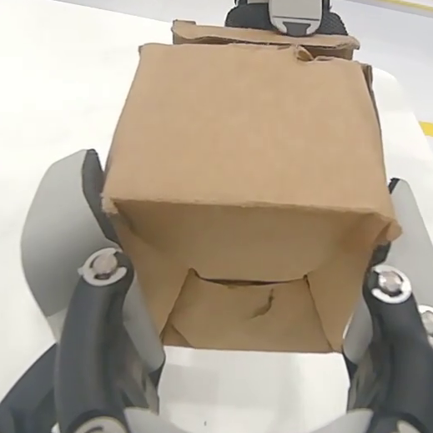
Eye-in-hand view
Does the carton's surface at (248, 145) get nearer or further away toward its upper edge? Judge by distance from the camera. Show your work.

Normal (right, down, forward): x=0.01, y=-0.55, z=-0.84
Result: Further away

